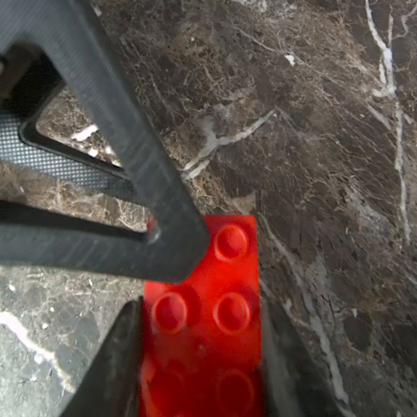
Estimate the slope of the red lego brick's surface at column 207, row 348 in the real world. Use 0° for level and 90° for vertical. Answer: 4 degrees
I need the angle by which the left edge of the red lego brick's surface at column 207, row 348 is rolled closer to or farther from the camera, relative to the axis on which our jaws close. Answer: 0 degrees
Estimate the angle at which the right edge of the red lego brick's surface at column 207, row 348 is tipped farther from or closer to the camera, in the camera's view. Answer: farther by 1 degree
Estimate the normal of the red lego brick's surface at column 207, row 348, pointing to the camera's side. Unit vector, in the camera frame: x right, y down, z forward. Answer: x=0.03, y=-0.18, z=-0.98
